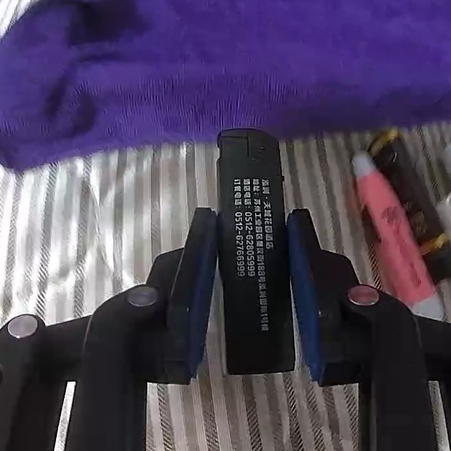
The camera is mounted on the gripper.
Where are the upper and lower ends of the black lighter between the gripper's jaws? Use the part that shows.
column 244, row 128 and column 261, row 374
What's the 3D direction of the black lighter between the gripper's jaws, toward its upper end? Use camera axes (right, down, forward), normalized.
(-0.04, -0.96, 0.28)
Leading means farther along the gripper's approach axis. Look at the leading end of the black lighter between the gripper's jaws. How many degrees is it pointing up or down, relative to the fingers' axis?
43 deg up.
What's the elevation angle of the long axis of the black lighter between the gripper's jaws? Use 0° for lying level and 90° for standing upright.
1 deg.
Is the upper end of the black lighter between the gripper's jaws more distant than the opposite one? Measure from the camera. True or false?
True.
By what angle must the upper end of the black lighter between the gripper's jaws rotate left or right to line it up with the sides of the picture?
Turn it 4 deg right.
